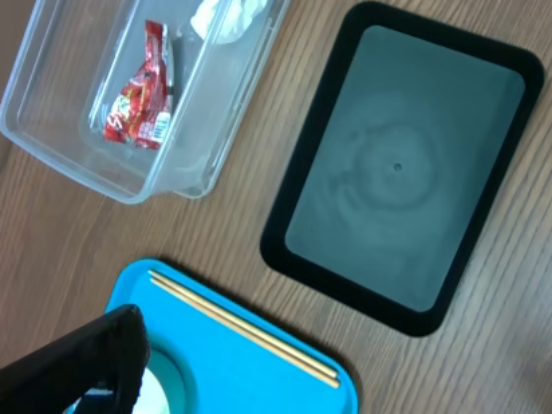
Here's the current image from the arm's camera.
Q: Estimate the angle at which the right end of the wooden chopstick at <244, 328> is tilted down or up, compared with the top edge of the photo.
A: down by 29 deg
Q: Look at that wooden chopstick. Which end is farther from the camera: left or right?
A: left
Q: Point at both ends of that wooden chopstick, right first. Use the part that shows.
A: <340, 382> and <147, 273>
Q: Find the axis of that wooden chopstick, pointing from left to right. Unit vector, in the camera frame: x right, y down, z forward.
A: x=0.84, y=0.41, z=-0.34
